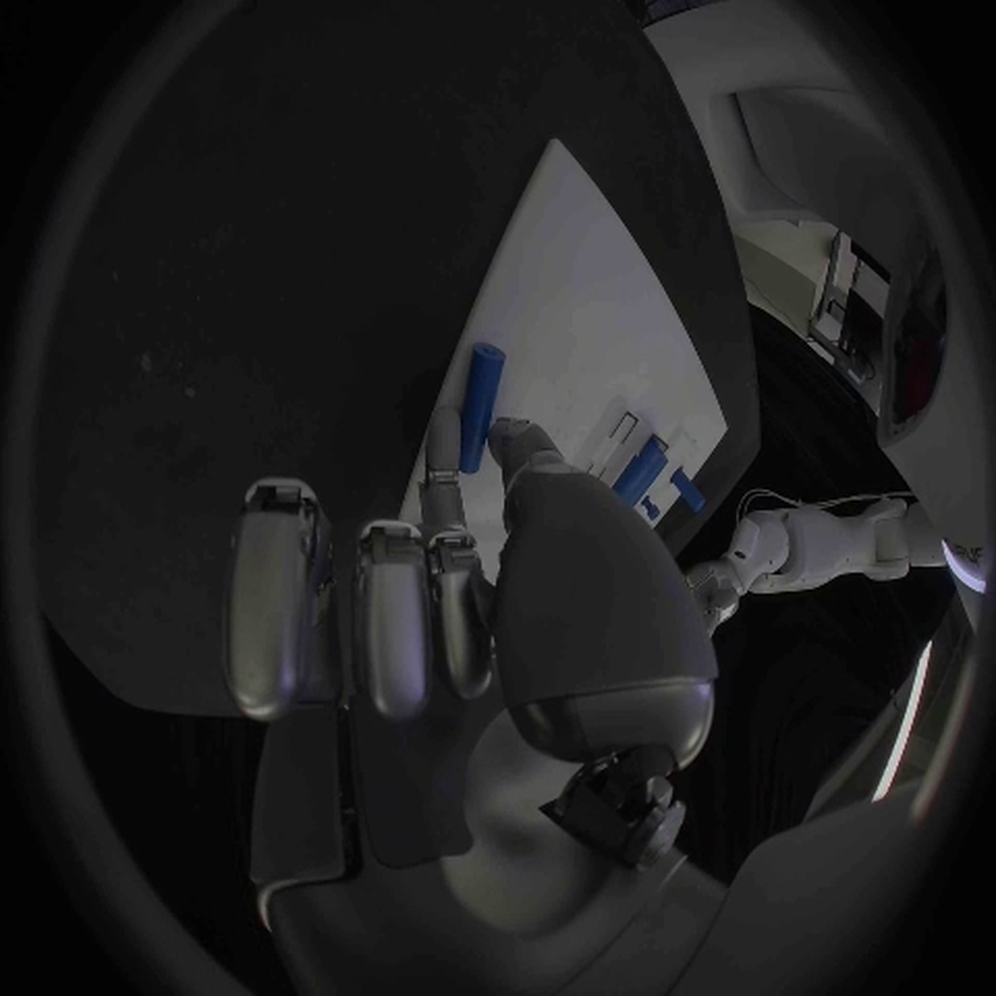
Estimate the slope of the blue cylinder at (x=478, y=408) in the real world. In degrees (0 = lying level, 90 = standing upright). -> 5°
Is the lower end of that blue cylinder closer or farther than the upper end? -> farther
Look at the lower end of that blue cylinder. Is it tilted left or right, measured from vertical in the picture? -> left
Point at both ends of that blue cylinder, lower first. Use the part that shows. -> (x=467, y=473) and (x=489, y=344)
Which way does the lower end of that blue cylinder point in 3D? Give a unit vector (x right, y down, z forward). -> (-0.23, 0.79, 0.57)
